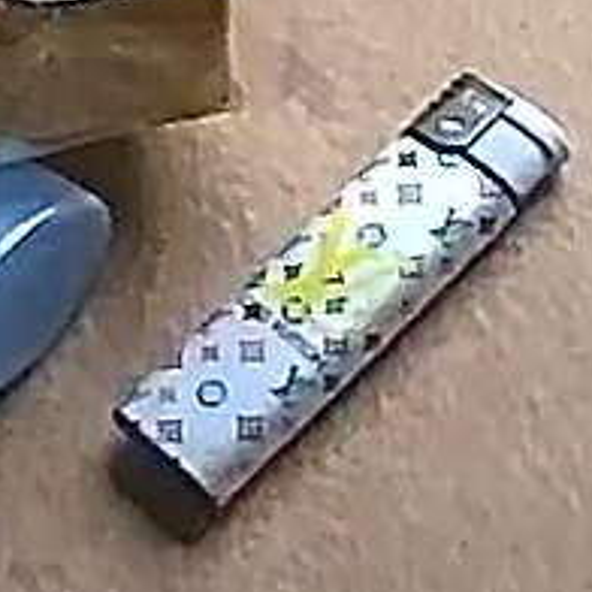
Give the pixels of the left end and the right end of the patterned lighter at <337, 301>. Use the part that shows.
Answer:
<130, 495> and <542, 104>
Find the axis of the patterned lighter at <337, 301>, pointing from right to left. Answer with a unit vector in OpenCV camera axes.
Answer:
(-0.71, 0.67, -0.21)
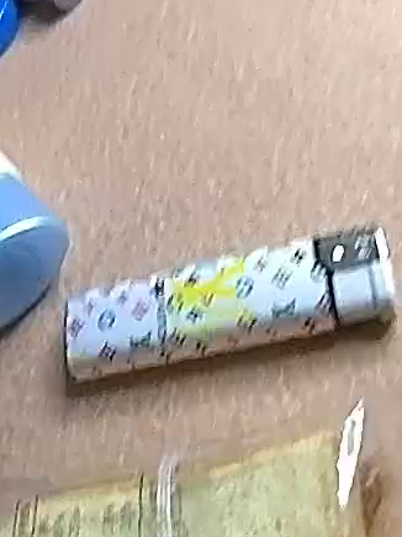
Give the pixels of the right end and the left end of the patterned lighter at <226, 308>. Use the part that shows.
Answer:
<396, 274> and <58, 347>
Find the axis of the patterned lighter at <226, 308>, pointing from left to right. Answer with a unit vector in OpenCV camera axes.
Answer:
(0.94, -0.22, -0.27)
